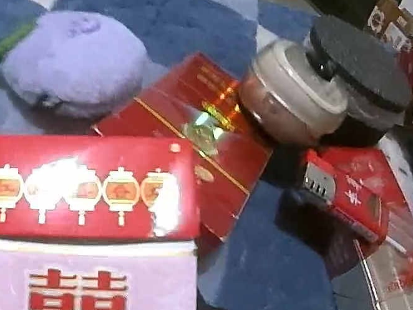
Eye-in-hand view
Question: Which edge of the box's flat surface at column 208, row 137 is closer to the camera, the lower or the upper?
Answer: the lower edge

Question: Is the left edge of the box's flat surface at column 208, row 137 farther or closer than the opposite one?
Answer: closer

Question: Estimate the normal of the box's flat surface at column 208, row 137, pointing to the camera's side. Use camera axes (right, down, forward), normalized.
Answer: [0.44, -0.56, -0.70]

